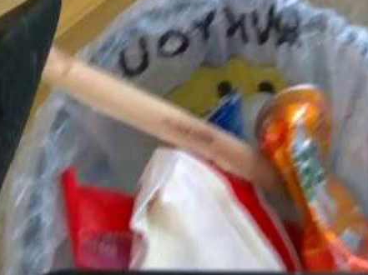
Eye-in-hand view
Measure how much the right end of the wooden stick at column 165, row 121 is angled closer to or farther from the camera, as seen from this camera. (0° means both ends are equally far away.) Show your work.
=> Ends: right column 285, row 179; left column 45, row 63
Axis, left to right (right, down, forward): x=0.88, y=0.31, z=0.35
Result: 19° farther from the camera.
